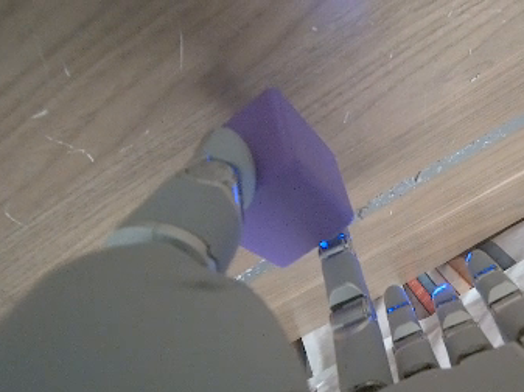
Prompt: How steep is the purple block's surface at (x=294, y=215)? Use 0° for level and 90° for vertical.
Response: 21°

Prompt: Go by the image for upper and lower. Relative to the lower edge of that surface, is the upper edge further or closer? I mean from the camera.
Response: closer

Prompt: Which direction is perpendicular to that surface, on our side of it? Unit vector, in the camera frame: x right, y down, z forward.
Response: [0.04, 0.58, -0.81]

